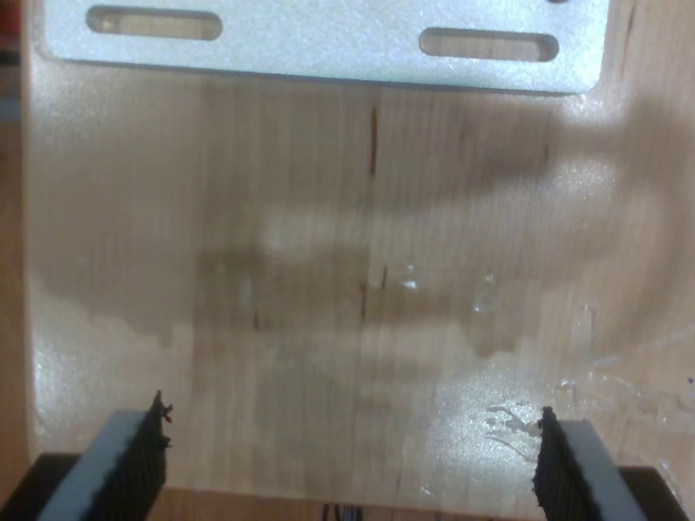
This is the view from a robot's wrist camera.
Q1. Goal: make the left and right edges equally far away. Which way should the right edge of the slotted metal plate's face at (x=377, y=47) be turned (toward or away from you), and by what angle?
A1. 0 deg

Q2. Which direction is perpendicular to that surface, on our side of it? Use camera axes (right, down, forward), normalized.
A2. [-0.05, 0.22, -0.97]

